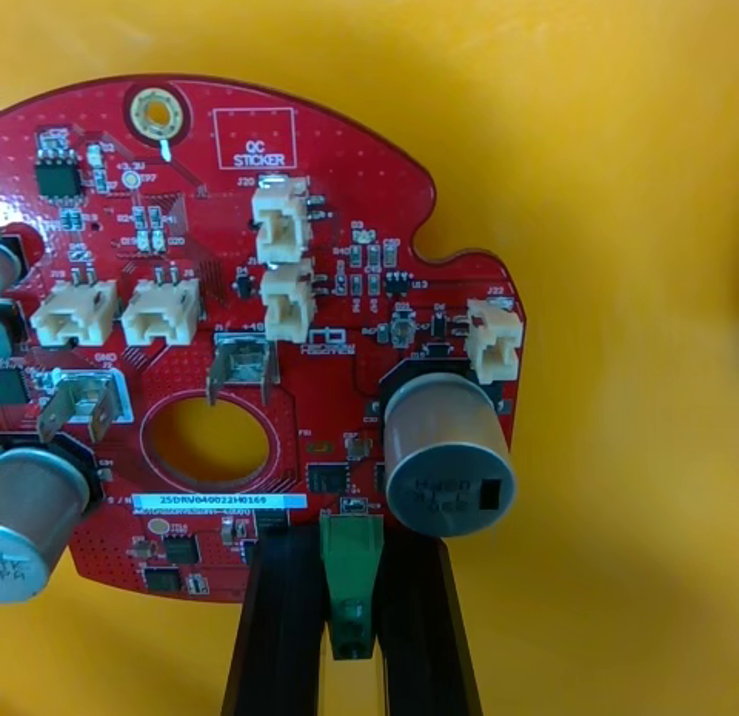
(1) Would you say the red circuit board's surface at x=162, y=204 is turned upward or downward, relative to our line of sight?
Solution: Down
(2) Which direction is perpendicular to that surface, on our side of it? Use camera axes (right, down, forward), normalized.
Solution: [0.02, 0.53, -0.85]
